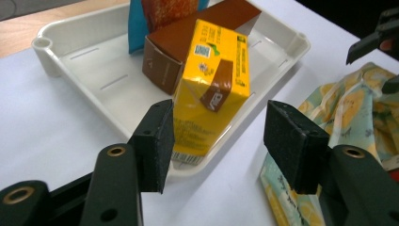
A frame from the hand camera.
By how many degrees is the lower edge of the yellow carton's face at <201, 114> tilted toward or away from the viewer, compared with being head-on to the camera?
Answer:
away by 51 degrees
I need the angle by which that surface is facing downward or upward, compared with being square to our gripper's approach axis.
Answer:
down by 33 degrees
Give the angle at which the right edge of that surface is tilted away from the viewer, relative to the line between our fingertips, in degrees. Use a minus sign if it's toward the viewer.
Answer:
-6
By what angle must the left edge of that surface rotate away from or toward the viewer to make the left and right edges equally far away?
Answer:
turn it toward the viewer by 9 degrees
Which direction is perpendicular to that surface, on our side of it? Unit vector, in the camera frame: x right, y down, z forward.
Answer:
[-0.11, 0.77, -0.63]
